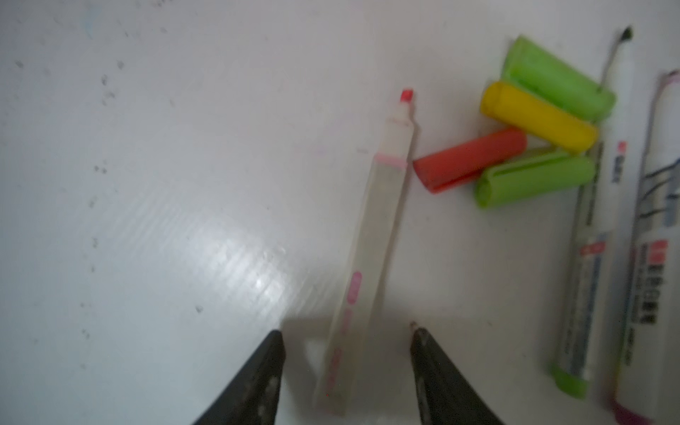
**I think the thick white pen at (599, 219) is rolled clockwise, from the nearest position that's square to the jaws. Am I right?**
yes

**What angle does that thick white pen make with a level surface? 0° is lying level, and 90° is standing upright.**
2°

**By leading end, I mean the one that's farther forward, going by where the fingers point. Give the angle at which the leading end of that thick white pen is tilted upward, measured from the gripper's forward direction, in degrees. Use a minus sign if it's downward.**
61

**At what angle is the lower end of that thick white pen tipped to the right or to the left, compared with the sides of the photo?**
9° to the left

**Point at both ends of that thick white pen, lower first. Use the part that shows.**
(569, 394) and (631, 26)

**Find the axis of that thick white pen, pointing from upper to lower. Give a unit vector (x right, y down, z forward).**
x=-0.22, y=0.98, z=-0.01

